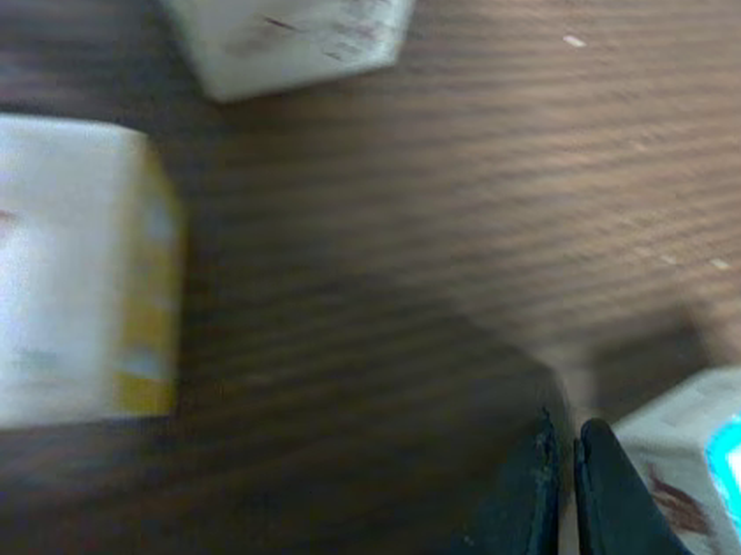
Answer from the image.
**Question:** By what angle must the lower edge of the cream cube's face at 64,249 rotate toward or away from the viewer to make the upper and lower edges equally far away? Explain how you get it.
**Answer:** Normal (right, down, forward): (0.16, -0.23, -0.96)
Result: Turn it away from the viewer by 16°.

